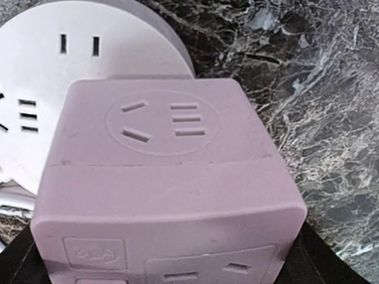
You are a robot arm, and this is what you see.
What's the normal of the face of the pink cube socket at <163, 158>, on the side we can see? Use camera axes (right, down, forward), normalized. x=0.09, y=-0.78, z=-0.62
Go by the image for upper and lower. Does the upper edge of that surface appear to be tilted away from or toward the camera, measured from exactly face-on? Away from the camera
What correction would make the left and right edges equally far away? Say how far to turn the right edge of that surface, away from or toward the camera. Turn it toward the camera by 4°
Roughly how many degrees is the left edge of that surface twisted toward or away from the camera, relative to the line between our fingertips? Toward the camera by 4°
